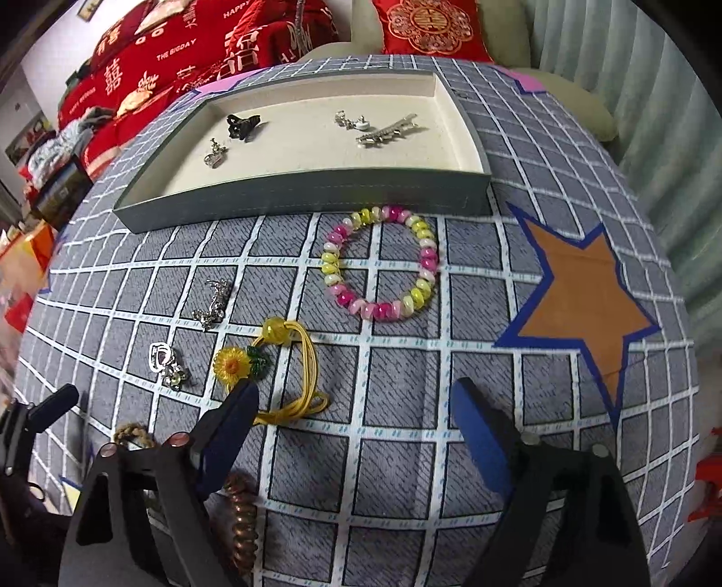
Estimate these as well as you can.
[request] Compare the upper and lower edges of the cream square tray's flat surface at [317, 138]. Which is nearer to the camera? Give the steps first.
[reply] Normal (right, down, forward): x=-0.06, y=-0.46, z=-0.88
Result: lower
